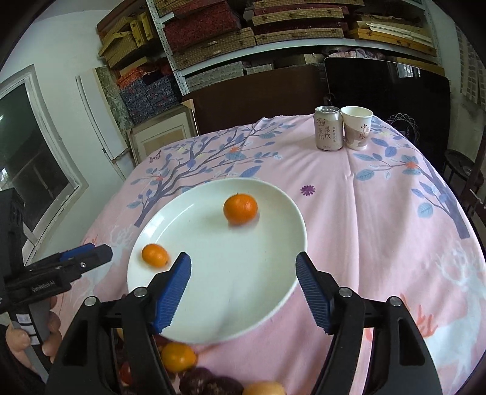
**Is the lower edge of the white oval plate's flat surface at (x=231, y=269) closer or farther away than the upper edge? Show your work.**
Normal (right, down, forward): x=-0.28, y=-0.73, z=-0.63
Result: closer

